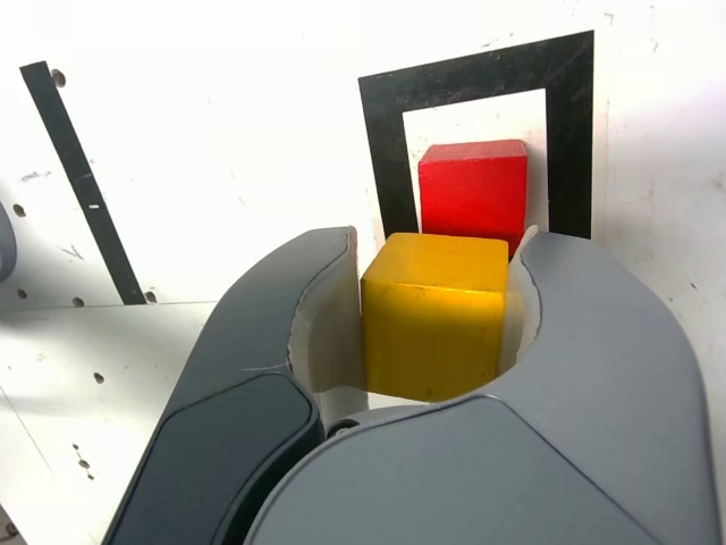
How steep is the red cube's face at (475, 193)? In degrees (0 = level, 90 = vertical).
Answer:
5 deg
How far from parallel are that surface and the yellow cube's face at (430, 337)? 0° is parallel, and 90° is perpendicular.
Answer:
1 deg
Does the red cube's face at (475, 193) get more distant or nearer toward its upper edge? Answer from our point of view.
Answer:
Nearer
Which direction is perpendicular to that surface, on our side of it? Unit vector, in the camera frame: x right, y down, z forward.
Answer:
(-0.28, 0.34, -0.90)
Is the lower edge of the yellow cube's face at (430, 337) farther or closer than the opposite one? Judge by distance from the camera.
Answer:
Farther
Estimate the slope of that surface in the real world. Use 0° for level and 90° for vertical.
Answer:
6 deg
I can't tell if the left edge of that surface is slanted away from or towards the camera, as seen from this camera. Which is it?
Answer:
Away
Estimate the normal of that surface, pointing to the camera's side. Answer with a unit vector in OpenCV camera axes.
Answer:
(-0.29, 0.32, -0.90)
